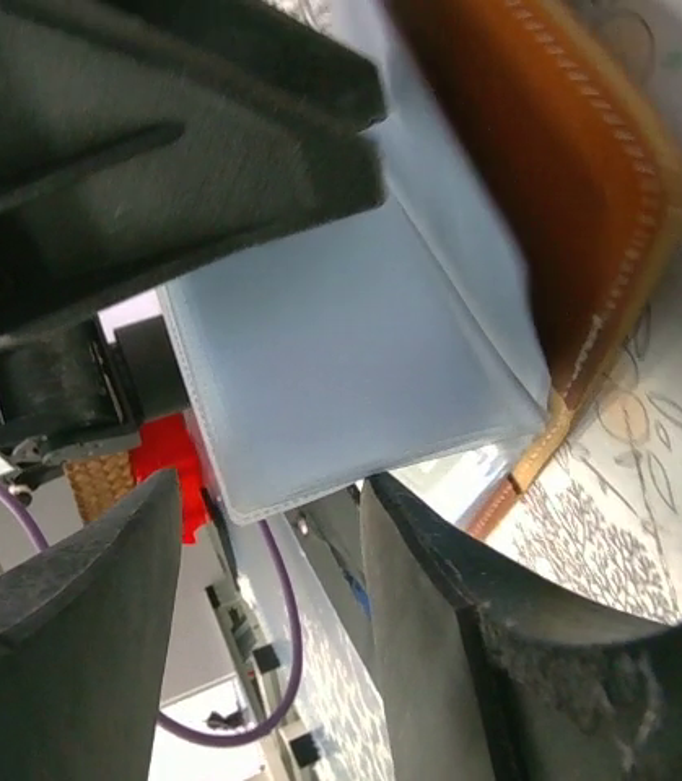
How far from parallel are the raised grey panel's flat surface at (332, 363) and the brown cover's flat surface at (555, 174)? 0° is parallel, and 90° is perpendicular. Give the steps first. Normal (right, down, forward): (-0.03, -0.12, -0.99)
Other normal: (-0.90, 0.32, -0.28)
Result: 75°
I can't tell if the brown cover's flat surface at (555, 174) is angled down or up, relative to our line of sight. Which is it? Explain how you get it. Normal (right, down, forward): (-0.90, 0.32, -0.28)
Result: down
